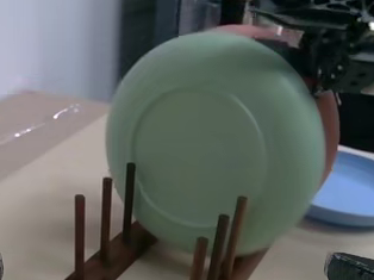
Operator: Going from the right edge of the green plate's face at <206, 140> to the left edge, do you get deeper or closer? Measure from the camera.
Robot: deeper
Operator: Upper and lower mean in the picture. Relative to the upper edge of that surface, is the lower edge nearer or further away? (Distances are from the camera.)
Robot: further away
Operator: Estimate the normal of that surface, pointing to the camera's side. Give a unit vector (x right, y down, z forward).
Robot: x=-0.41, y=0.27, z=-0.87
